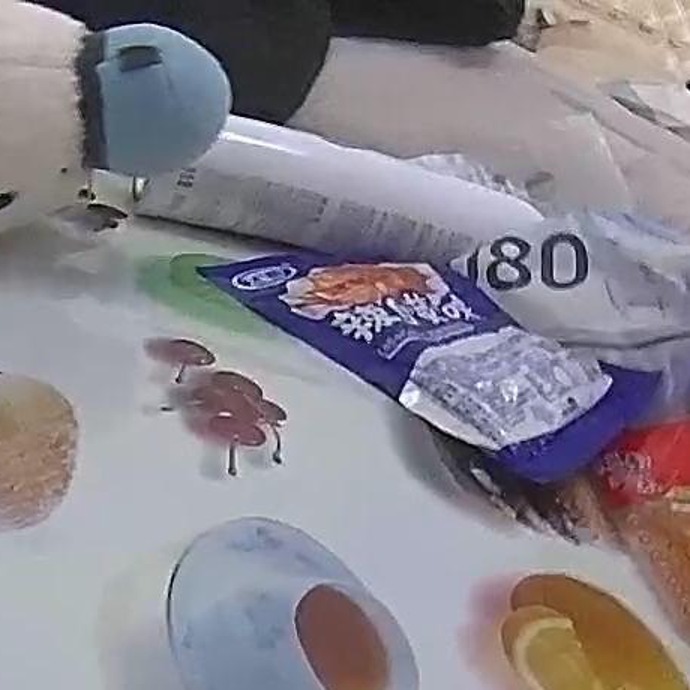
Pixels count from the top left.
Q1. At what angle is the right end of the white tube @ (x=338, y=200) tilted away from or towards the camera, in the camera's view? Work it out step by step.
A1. Ends: right (x=535, y=243); left (x=139, y=172)
Axis, left to right (right, down, forward): [0.95, 0.15, 0.27]
Result: 14 deg away

